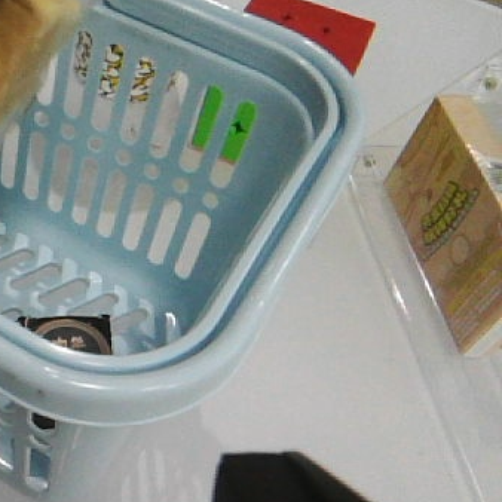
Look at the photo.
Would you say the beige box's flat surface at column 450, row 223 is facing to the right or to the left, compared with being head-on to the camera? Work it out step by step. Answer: Normal (right, down, forward): (-0.93, -0.03, -0.37)
Result: To the left.
